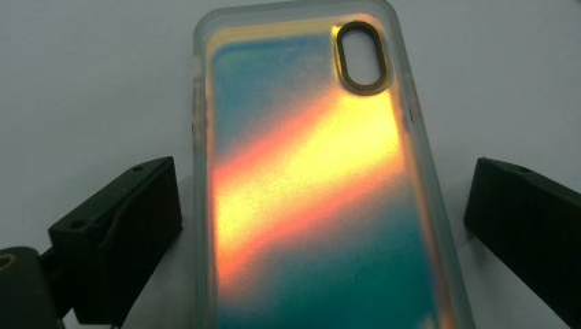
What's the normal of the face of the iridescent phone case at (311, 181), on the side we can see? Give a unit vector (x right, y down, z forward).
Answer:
(-0.02, -0.31, -0.95)
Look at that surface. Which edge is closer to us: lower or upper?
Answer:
The lower edge
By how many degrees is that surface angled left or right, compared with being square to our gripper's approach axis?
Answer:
1° left
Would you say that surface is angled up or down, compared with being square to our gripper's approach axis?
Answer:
Up
